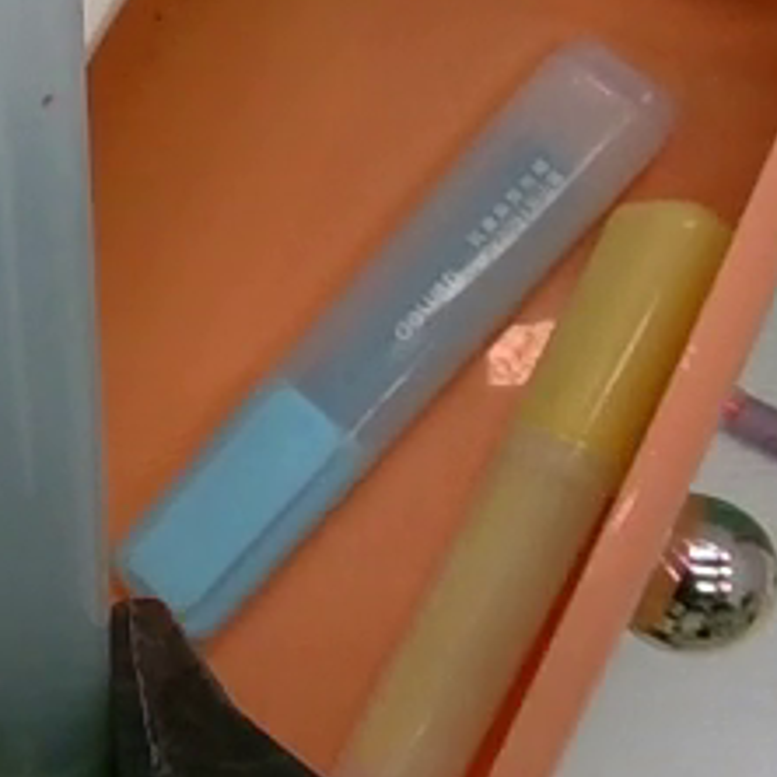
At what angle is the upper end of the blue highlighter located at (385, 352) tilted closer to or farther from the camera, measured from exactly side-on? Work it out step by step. Ends: upper (629, 66); lower (162, 611)
Axis, lower to upper (right, down, forward): [0.64, -0.76, 0.08]
Result: Farther from the camera by 6°.
